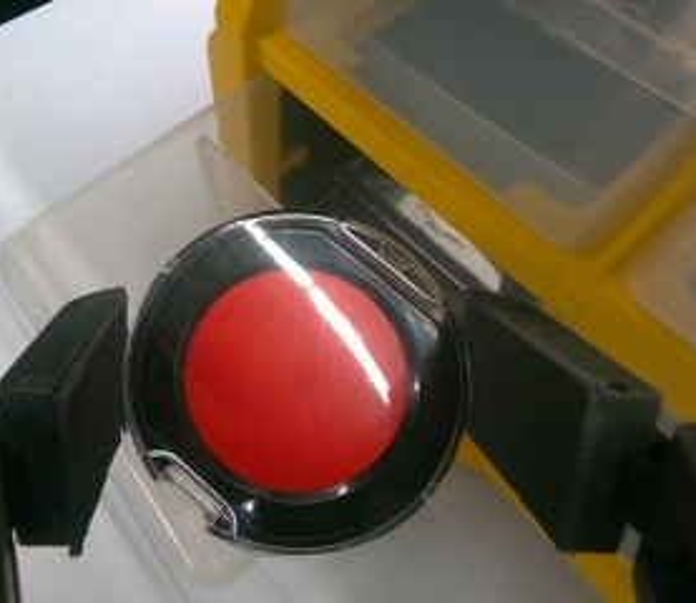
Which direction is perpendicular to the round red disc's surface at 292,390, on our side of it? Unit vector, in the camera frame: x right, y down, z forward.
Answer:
[0.16, -0.22, -0.96]
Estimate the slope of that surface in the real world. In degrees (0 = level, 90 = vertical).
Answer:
15°
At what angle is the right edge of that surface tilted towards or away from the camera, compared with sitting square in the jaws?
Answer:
Towards by 2°
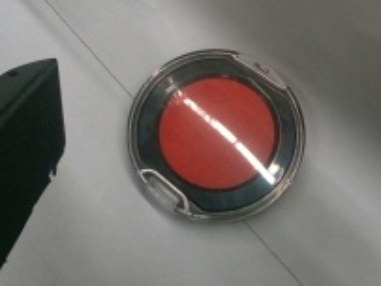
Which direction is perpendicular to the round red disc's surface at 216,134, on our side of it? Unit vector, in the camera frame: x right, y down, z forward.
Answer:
[-0.06, -0.28, -0.96]
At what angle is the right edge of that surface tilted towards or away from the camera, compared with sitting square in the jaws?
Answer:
Towards by 3°
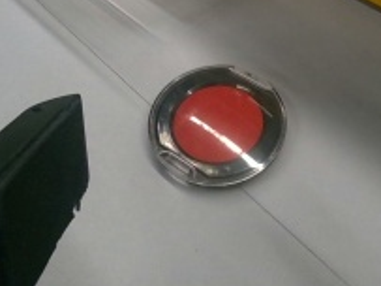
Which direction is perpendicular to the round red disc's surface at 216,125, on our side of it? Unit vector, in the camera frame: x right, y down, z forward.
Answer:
[-0.14, -0.47, -0.87]
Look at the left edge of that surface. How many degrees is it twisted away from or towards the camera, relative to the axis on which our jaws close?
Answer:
Away by 5°
